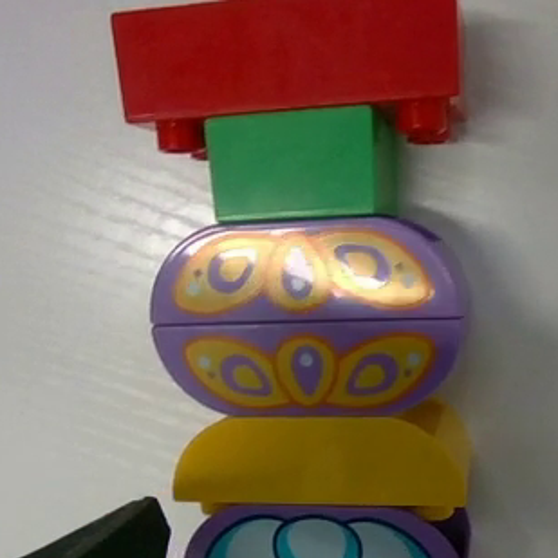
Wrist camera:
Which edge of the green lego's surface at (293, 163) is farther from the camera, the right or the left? the left edge
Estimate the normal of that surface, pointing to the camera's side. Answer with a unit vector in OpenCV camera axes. (-0.29, 0.08, -0.96)
